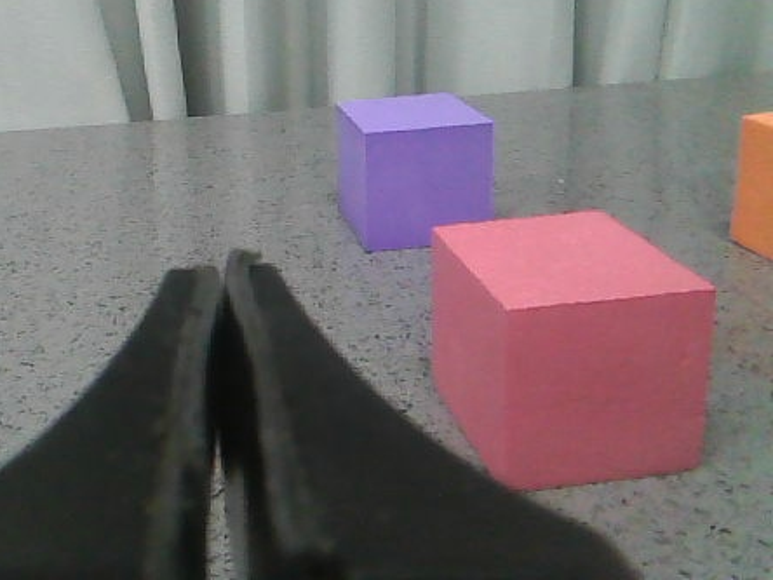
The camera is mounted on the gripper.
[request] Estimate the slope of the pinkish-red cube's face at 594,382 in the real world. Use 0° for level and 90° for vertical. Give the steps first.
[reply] Normal (right, down, forward): x=0.23, y=0.45, z=-0.86
Up: x=0.01, y=-0.89, z=-0.46
Result: 89 deg
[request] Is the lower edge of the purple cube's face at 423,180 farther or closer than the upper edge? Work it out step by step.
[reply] Normal (right, down, forward): x=0.25, y=0.44, z=-0.86
Result: Farther
